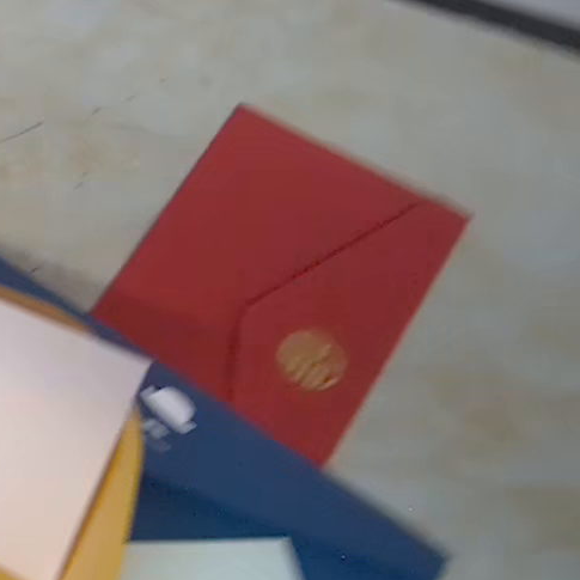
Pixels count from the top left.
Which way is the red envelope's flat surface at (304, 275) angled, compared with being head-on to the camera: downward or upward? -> upward
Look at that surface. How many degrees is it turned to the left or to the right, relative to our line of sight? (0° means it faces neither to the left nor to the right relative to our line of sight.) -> 24° to the right
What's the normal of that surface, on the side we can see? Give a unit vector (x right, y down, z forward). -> x=0.36, y=-0.41, z=-0.84
